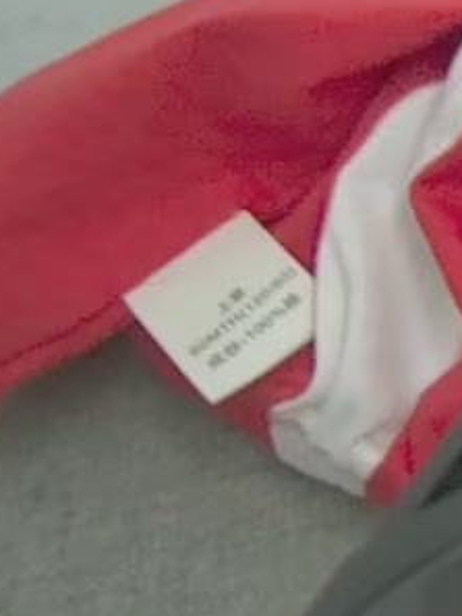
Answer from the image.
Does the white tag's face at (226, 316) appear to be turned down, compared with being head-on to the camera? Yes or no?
No
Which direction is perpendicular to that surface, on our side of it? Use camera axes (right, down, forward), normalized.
x=-0.49, y=-0.45, z=-0.74
